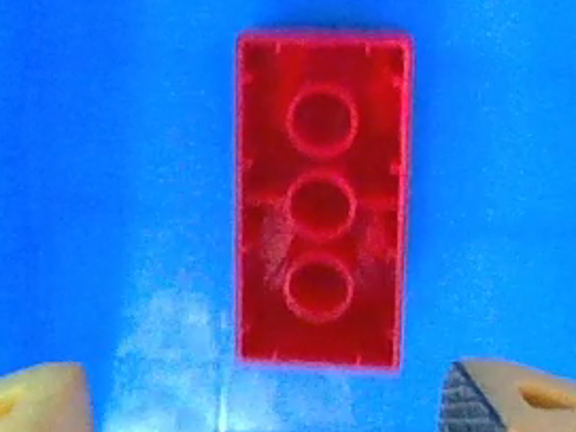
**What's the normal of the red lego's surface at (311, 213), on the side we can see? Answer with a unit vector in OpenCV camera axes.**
x=-0.09, y=0.29, z=-0.95

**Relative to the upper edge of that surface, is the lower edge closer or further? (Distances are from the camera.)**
further

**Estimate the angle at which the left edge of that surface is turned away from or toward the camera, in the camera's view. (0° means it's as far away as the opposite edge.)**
4 degrees away

